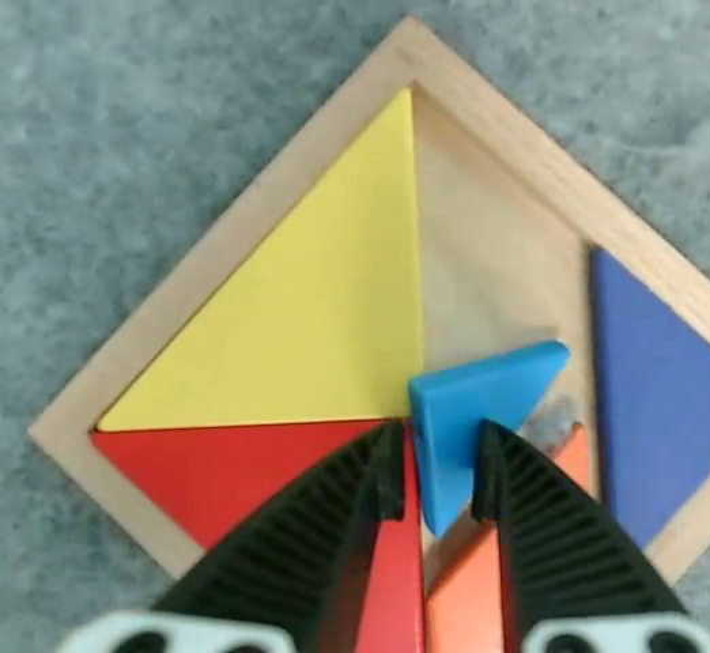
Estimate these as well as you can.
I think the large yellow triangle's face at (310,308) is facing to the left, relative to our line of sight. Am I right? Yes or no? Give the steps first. Normal (right, down, forward): [-0.18, -0.06, -0.98]
Result: yes
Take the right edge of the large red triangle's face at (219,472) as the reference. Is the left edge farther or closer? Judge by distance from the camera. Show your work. Normal (right, down, forward): [-0.18, -0.04, -0.98]
Result: farther
